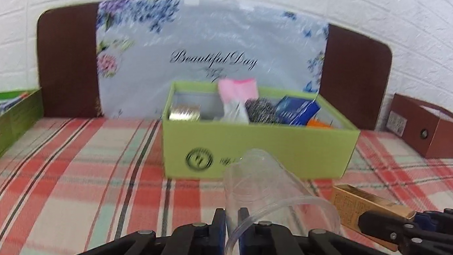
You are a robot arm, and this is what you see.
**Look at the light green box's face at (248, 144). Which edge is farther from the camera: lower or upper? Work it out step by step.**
Normal (right, down, forward): x=0.10, y=0.47, z=-0.87
Result: Lower

